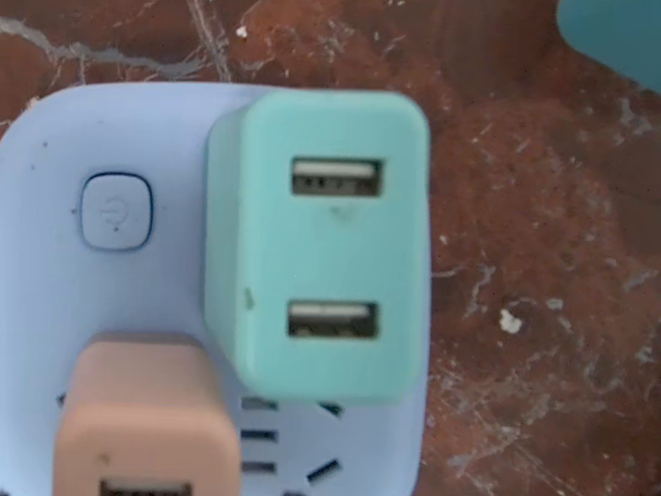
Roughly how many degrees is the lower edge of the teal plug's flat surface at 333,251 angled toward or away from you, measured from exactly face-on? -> away from me by 6 degrees
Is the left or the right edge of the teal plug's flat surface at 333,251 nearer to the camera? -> the left edge
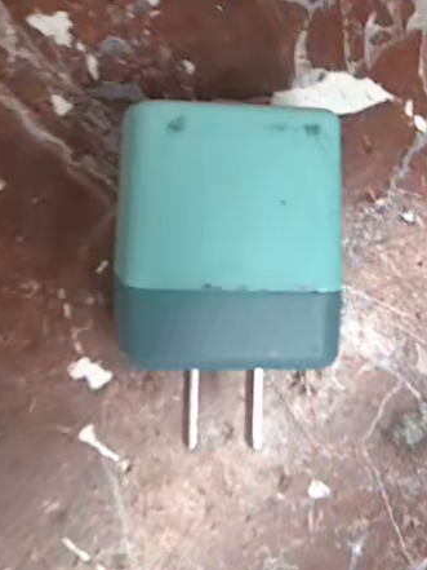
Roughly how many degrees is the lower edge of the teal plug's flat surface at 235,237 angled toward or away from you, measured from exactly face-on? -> away from me by 6 degrees
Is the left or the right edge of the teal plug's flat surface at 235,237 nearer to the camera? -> the left edge
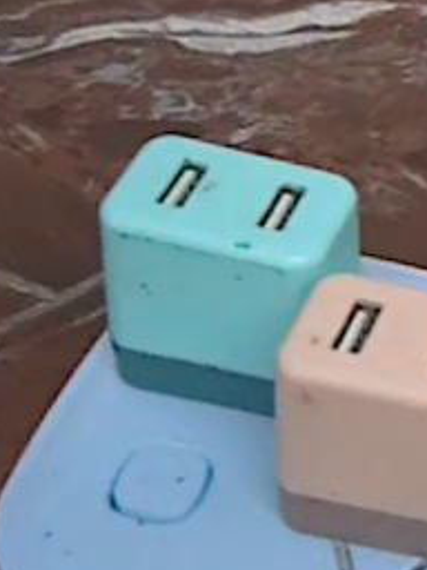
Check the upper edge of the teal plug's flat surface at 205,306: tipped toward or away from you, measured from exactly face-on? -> toward me
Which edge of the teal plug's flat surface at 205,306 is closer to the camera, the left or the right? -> the right edge
